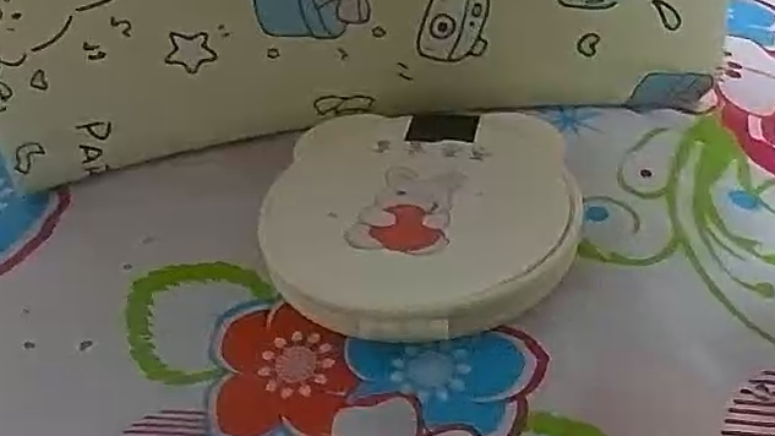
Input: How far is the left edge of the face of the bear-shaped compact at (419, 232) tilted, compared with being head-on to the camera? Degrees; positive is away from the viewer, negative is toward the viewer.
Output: 6
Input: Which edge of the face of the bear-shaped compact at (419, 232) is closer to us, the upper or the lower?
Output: lower
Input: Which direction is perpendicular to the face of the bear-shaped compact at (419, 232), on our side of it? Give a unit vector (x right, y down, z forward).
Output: [-0.10, -0.76, -0.64]
